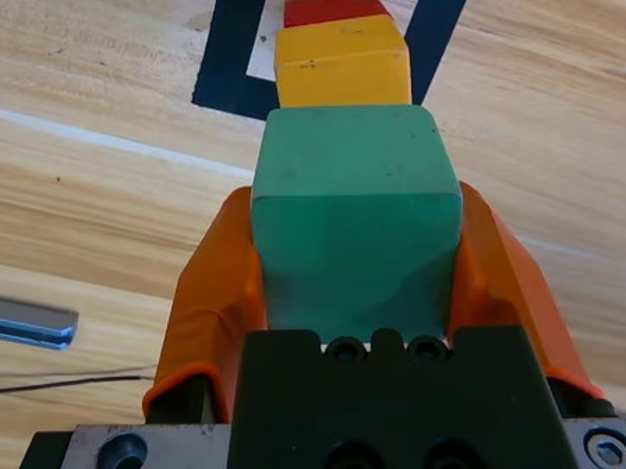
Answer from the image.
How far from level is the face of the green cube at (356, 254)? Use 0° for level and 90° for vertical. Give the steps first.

Normal (right, down, forward): x=-0.02, y=0.55, z=-0.84
Up: x=0.04, y=0.58, z=-0.82
Result: 4 deg

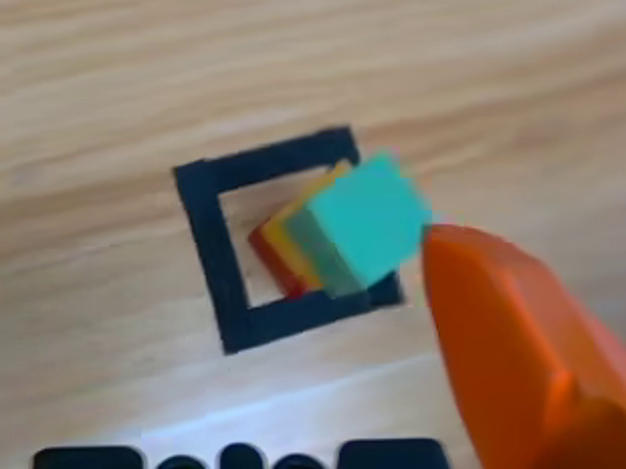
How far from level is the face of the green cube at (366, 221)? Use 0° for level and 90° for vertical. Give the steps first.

Normal (right, down, forward): x=0.28, y=-0.14, z=-0.95
Up: x=0.26, y=-0.17, z=-0.95
Result: 2 deg

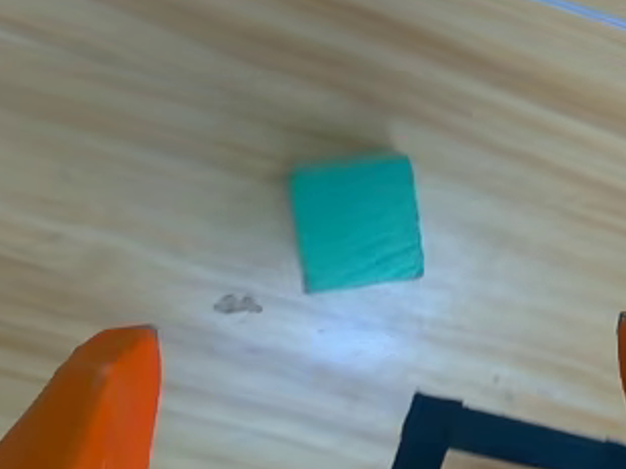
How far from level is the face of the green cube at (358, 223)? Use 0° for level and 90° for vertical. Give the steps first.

Normal (right, down, forward): x=0.03, y=0.12, z=-0.99
Up: x=0.03, y=0.18, z=-0.98
Result: 3 deg

